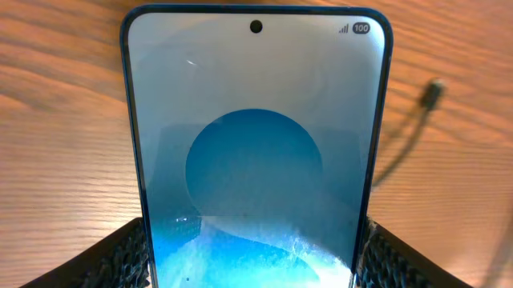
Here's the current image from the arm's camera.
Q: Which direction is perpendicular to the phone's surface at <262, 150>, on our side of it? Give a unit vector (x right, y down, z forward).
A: (0.01, 0.29, -0.96)
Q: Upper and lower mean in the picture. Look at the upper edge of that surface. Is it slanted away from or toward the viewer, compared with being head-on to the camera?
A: Toward
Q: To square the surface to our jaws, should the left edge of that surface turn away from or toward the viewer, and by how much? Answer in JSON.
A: {"turn": "away", "degrees": 1}
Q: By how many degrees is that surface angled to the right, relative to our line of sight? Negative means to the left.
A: 2
